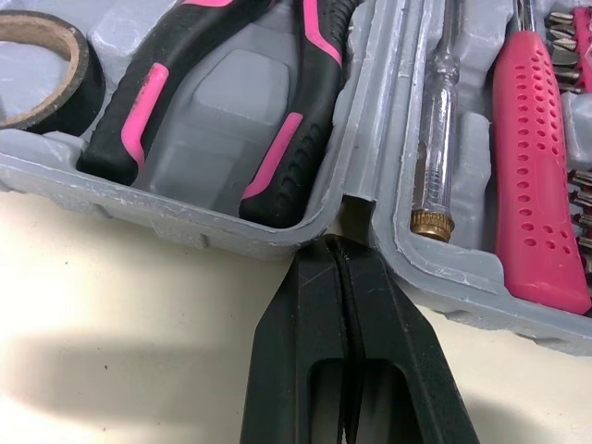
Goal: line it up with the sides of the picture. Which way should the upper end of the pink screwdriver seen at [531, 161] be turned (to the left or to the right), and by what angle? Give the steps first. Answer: Ends: upper [515, 0]; lower [546, 312]
Result: turn it to the right by 6 deg
